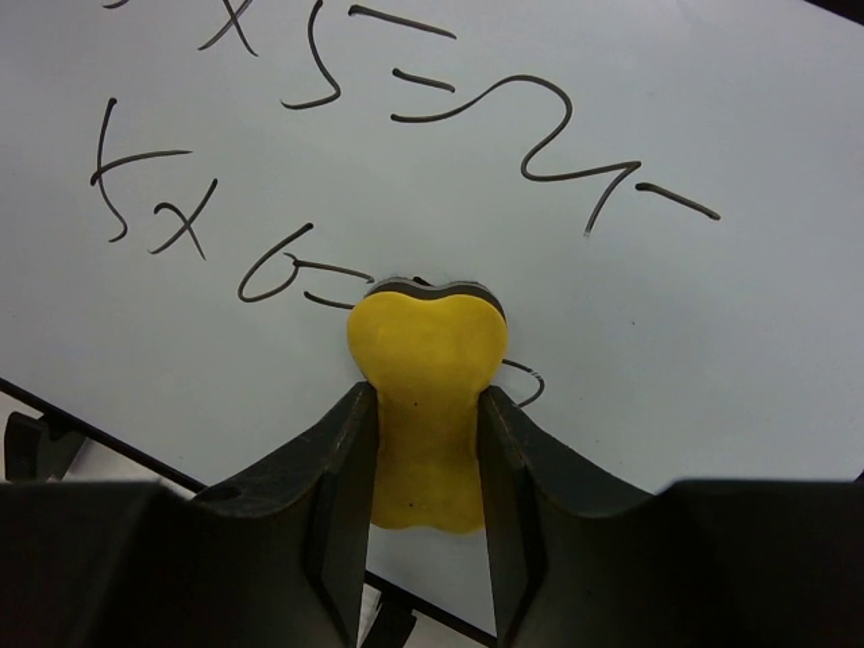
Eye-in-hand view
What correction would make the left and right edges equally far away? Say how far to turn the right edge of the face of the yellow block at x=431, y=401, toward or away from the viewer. turn it 5 degrees away from the viewer
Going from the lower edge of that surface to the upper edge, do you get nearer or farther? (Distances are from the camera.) nearer
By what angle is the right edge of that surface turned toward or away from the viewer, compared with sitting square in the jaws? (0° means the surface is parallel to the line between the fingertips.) 5 degrees toward the viewer
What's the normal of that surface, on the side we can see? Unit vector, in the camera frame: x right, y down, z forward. x=-0.08, y=0.31, z=-0.95
